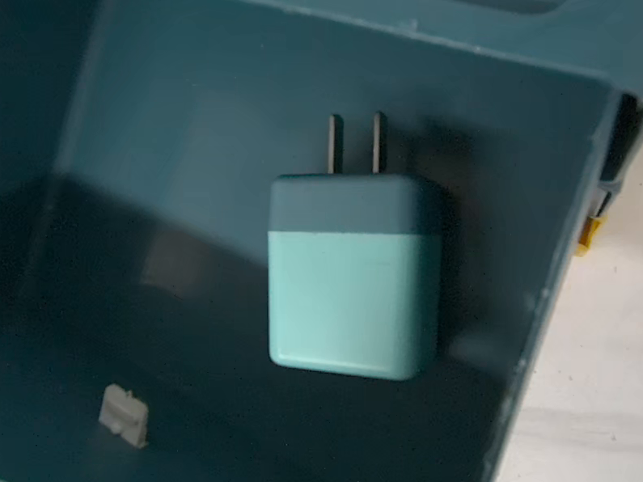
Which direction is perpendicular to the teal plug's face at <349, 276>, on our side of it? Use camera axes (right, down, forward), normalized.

x=-0.38, y=0.02, z=-0.92

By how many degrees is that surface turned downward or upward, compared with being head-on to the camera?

downward by 5°

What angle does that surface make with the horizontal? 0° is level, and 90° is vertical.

7°

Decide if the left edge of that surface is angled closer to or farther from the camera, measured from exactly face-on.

farther from the camera

